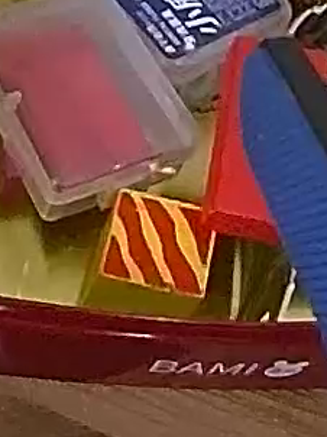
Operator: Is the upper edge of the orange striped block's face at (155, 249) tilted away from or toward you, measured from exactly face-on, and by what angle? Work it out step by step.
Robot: Normal (right, down, forward): [0.19, -0.44, -0.88]
Result: 25 deg away
